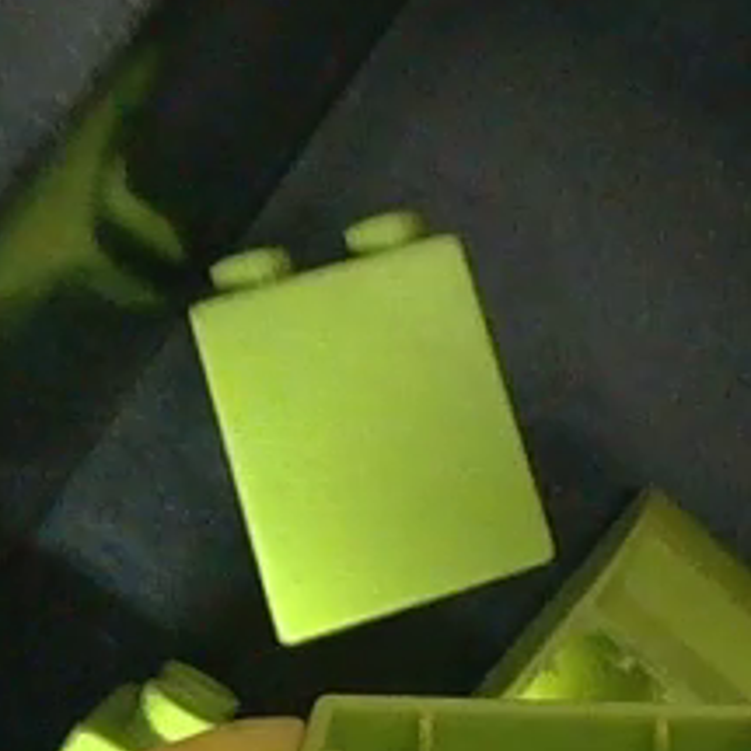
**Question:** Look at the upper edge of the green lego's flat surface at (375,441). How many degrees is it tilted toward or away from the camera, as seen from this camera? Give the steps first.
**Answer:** Normal (right, down, forward): x=0.01, y=-0.08, z=-1.00
Result: away from the camera by 2°

